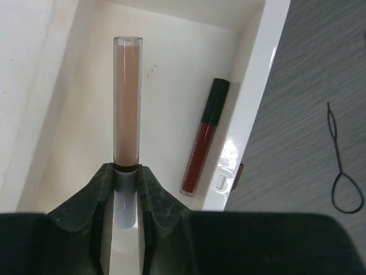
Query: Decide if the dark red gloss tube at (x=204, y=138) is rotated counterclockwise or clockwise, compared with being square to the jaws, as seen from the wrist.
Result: Clockwise
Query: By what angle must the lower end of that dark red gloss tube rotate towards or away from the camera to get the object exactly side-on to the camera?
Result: Turn it towards the camera by 6 degrees
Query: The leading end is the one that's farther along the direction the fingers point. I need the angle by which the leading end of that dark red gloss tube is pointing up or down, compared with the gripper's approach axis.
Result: Up by 50 degrees
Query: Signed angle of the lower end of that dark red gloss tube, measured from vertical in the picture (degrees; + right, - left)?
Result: -18
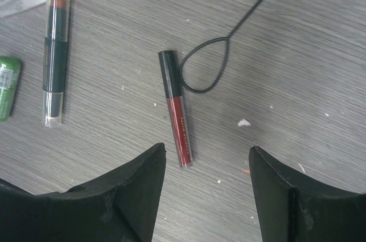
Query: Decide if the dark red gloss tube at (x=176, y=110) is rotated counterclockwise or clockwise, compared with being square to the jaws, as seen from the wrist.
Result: Counterclockwise
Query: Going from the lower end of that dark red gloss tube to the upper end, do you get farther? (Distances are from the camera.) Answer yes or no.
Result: No
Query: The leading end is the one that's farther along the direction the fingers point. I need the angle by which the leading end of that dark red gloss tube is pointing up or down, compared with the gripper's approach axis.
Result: Up by 54 degrees
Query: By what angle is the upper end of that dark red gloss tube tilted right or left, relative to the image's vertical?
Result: Left by 9 degrees
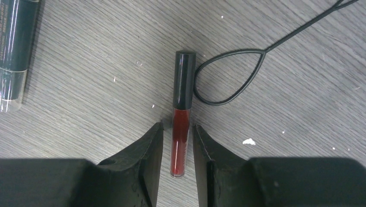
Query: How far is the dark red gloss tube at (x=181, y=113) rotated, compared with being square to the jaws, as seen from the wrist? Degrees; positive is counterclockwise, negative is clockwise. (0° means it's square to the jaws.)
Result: -3
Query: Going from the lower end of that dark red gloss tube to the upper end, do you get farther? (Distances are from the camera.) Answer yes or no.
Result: No
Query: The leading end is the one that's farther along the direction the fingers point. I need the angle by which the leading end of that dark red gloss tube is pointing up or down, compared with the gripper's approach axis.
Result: Up by 65 degrees
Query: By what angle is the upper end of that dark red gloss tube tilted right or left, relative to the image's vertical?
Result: Right by 4 degrees
